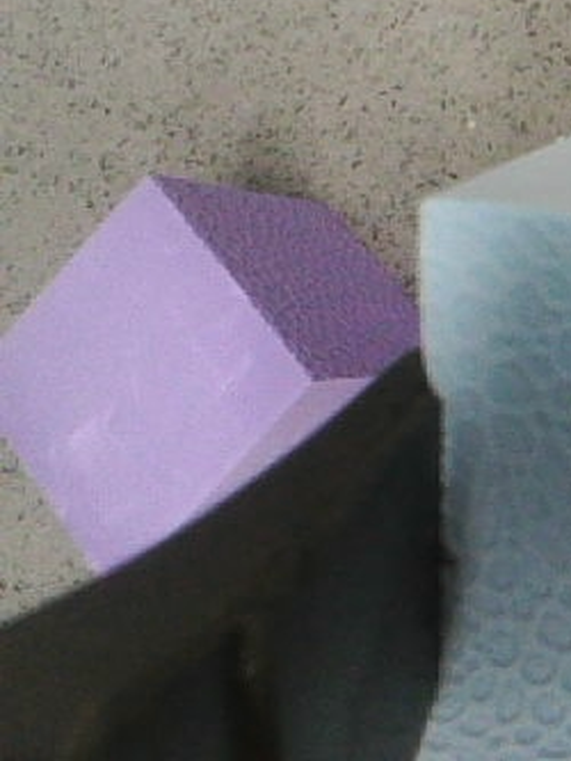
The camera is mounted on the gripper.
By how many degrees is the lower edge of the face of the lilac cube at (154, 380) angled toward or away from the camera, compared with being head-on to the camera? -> Toward the camera by 1 deg
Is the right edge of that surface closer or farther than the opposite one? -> Closer
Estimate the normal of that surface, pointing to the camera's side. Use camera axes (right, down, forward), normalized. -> [-0.59, 0.00, -0.81]
